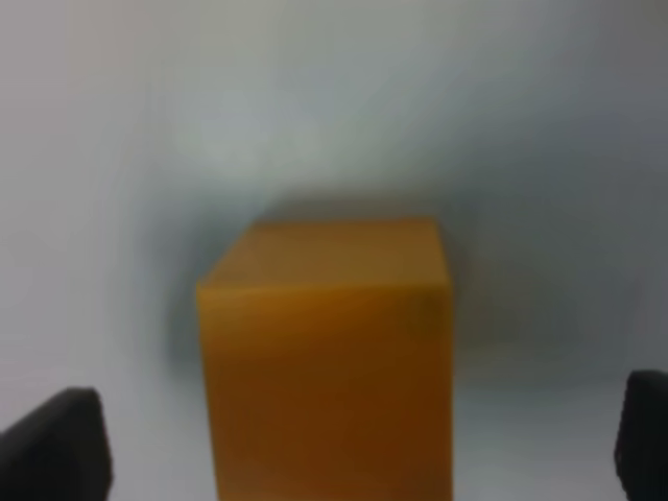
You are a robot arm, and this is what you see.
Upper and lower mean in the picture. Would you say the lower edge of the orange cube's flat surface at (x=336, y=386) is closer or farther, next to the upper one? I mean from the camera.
Farther.

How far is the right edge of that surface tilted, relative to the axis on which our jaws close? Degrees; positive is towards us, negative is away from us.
5

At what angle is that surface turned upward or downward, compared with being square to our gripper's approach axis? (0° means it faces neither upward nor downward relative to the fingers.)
7° upward.

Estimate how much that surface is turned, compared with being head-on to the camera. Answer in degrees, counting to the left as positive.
3

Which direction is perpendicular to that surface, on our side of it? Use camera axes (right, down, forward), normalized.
(-0.05, 0.26, -0.96)

